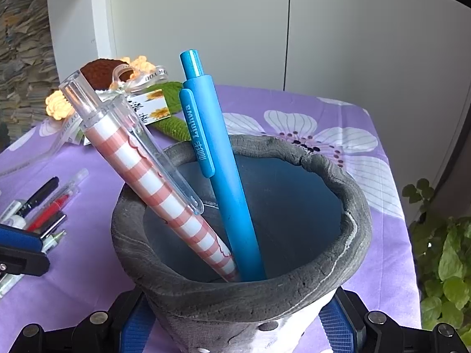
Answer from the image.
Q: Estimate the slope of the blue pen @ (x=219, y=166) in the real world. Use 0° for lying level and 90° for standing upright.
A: 62°
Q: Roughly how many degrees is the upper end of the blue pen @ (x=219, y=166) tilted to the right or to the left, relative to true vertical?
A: To the left by 15°
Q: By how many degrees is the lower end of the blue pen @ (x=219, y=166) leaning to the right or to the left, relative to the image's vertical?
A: To the right by 17°
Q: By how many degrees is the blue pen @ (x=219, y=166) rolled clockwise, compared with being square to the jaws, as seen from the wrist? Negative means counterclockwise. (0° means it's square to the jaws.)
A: -16
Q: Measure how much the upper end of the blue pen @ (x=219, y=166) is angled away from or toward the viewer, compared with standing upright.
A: Away from the viewer by 24°
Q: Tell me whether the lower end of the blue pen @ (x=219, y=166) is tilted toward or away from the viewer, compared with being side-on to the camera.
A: Away from the viewer
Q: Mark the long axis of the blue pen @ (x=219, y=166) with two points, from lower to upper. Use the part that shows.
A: (x=255, y=281) and (x=186, y=51)
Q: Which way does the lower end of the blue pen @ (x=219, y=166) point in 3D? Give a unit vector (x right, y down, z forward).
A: [0.27, 0.94, 0.23]
